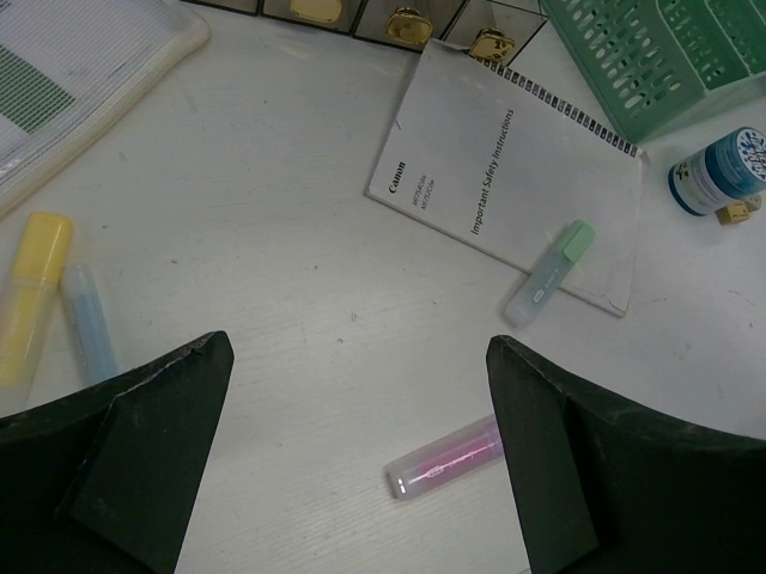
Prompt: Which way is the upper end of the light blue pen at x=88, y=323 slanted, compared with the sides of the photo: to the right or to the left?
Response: To the left.

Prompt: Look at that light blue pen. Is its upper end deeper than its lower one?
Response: Yes.

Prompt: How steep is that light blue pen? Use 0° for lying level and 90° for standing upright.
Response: 2°.

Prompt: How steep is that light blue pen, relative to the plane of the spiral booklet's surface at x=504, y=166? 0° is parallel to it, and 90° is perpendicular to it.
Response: 6°.

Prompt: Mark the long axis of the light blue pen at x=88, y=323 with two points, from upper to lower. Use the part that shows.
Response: x=71, y=265 and x=105, y=380

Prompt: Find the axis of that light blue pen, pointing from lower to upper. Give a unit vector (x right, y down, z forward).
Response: [-0.39, -0.90, 0.18]

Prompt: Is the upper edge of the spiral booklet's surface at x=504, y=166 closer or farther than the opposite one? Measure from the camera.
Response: Farther.

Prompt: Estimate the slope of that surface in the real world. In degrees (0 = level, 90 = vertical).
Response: 5°.

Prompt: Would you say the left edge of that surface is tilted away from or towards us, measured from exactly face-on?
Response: Towards us.

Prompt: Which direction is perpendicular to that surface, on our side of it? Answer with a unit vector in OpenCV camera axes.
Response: [0.33, -0.20, -0.92]

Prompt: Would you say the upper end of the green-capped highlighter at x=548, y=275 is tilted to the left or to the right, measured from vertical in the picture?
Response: To the right.

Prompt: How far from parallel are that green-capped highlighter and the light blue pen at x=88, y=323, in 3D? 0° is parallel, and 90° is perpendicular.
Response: 64°.

